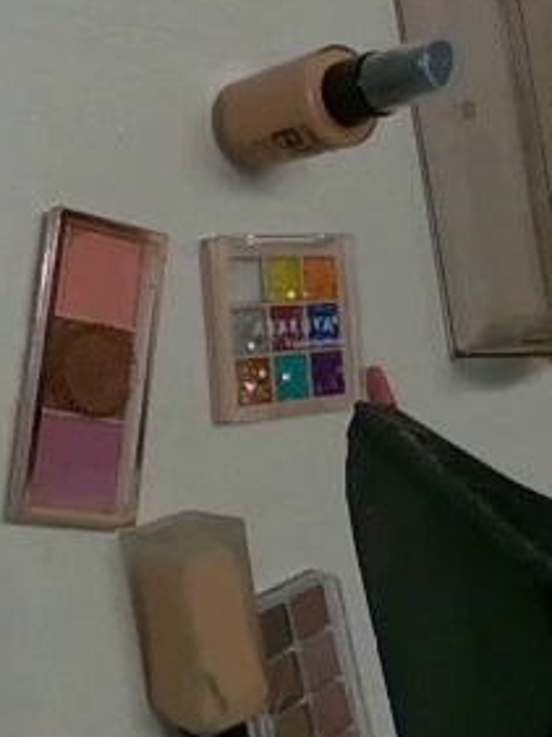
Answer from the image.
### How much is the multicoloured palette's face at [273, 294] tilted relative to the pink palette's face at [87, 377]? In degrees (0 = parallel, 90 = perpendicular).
1 deg

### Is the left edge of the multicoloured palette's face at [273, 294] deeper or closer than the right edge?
closer

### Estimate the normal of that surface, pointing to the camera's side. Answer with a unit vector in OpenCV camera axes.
[0.66, -0.03, -0.75]

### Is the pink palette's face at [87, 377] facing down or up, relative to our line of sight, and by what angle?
0 deg

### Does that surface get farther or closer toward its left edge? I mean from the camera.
closer

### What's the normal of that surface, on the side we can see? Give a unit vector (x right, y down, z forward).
[0.67, -0.02, -0.74]

